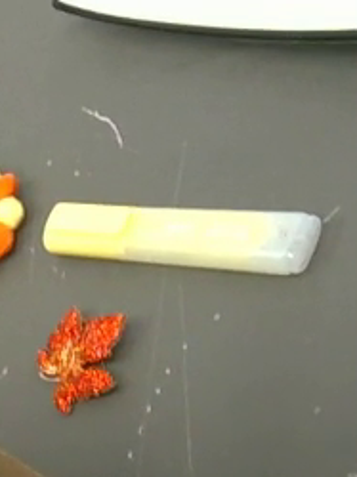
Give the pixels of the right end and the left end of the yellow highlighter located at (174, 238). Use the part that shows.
(316, 248) and (44, 229)
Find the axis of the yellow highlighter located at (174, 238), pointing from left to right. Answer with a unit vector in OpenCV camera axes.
[0.89, 0.10, -0.45]
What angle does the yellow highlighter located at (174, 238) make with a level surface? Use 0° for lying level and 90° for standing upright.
3°
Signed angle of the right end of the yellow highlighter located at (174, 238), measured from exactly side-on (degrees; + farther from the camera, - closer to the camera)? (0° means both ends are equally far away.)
-28
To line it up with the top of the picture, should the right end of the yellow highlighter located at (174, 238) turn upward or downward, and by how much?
turn it up by 4°
